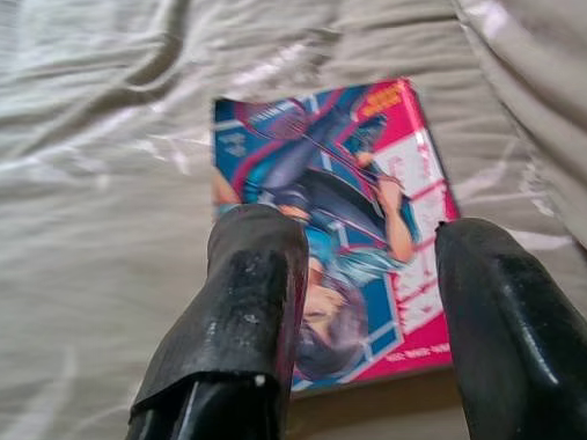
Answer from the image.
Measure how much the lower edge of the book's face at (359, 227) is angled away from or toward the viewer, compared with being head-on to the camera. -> Toward by 31°.
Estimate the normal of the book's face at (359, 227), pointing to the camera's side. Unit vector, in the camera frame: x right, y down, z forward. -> (-0.12, -0.52, -0.84)
